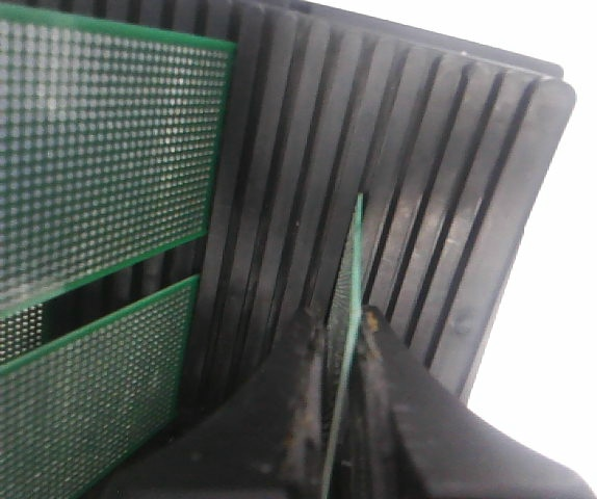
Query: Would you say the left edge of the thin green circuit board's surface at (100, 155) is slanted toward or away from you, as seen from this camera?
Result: Toward.
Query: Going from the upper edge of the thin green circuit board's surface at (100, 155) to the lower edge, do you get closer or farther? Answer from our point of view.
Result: Farther.
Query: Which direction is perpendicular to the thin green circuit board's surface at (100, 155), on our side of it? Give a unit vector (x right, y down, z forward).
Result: x=0.88, y=0.34, z=-0.33
